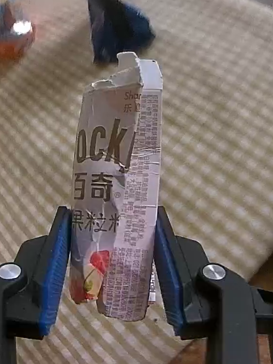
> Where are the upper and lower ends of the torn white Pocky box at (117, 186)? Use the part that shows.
(128, 51) and (105, 320)
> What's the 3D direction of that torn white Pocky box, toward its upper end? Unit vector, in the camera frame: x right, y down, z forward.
(0.08, -1.00, 0.05)
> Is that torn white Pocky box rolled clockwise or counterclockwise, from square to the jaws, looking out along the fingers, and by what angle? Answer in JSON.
{"direction": "clockwise", "degrees": 5}
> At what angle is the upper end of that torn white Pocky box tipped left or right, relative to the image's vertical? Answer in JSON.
{"direction": "right", "degrees": 5}
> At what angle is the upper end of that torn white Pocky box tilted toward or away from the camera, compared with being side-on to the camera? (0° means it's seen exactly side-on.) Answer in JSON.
{"direction": "away", "degrees": 2}
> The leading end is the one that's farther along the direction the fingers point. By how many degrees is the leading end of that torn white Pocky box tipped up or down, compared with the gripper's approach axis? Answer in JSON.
{"direction": "up", "degrees": 66}
